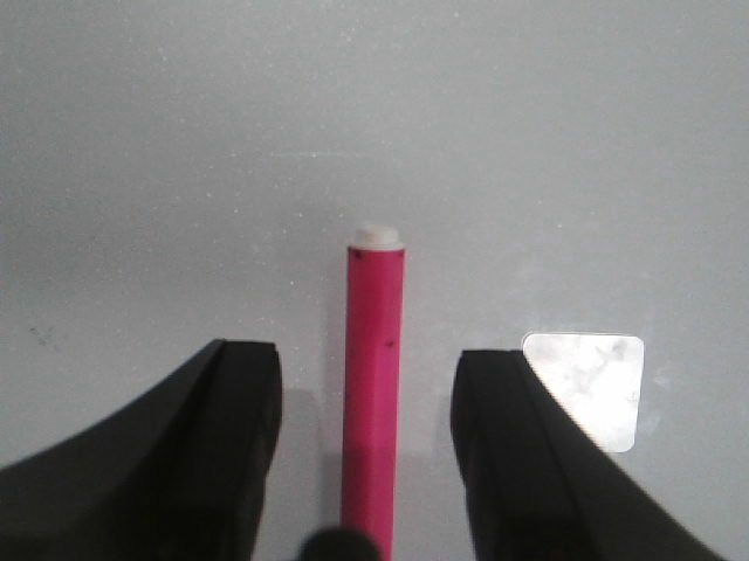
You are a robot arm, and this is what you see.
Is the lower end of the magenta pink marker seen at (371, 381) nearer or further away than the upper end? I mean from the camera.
Further away.

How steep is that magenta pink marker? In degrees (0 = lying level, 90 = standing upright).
2°.

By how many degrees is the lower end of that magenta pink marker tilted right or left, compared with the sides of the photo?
Left by 1°.

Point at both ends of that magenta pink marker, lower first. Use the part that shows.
(367, 560) and (375, 226)

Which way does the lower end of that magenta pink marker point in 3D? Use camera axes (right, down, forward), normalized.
(-0.02, 0.98, 0.20)

